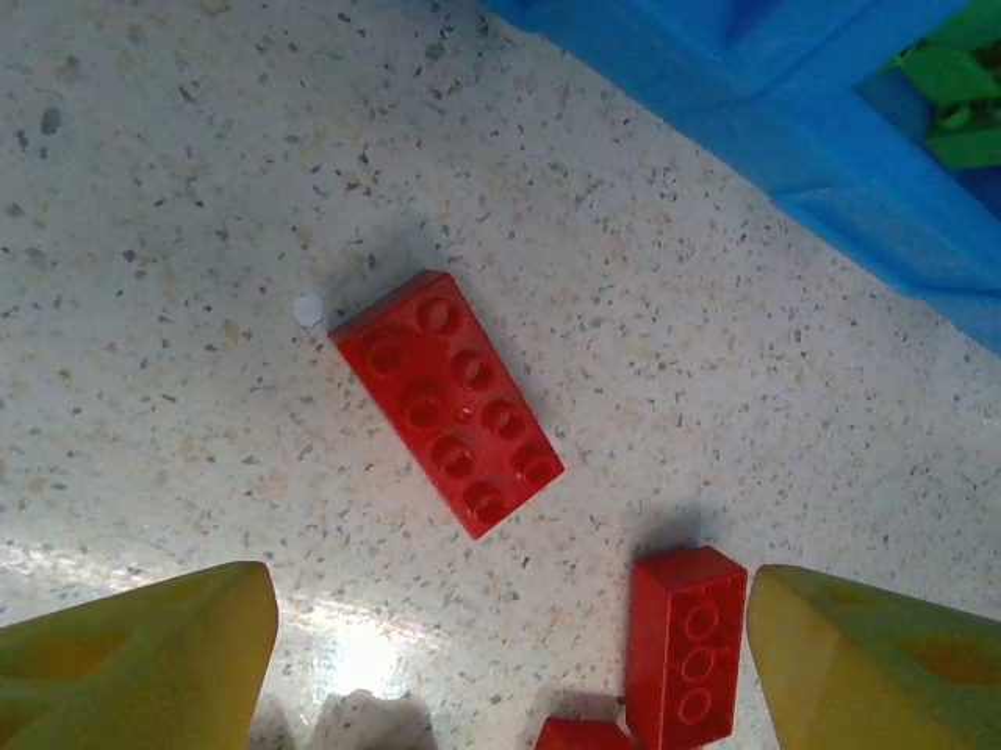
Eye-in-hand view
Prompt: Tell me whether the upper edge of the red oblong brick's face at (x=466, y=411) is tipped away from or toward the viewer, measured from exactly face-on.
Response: Toward

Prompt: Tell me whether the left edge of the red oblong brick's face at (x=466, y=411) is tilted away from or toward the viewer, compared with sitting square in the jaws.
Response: Toward

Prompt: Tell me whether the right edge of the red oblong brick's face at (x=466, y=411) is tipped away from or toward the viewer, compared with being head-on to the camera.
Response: Away

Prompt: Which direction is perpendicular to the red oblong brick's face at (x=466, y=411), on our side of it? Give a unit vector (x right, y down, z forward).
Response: (0.41, 0.18, -0.89)

